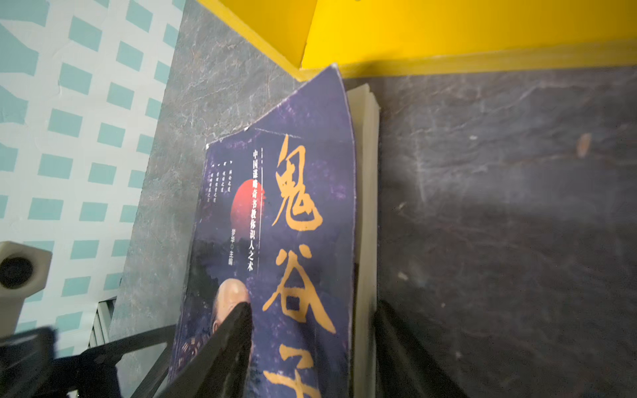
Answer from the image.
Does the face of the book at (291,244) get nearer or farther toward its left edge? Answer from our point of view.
Farther

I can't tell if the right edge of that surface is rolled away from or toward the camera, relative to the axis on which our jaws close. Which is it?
Toward

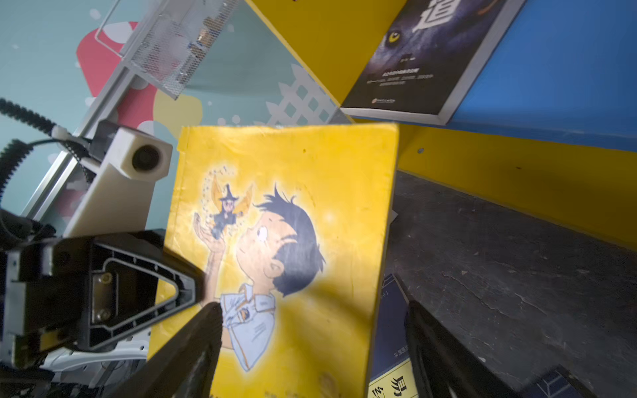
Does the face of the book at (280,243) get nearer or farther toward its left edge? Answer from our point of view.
Farther

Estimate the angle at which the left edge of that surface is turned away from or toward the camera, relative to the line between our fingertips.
22 deg away

